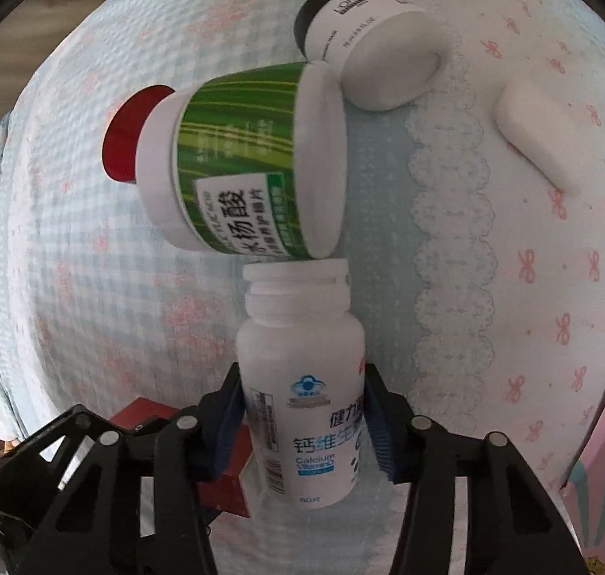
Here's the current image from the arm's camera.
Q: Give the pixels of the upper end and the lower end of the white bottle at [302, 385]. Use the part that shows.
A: [293, 260] and [313, 508]
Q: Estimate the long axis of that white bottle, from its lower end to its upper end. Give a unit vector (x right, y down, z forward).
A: x=-0.07, y=-1.00, z=-0.03
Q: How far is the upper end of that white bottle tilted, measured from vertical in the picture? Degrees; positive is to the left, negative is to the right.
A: 5
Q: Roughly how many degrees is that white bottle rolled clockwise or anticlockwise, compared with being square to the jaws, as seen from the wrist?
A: anticlockwise by 4 degrees
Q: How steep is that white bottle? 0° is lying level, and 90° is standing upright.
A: 4 degrees
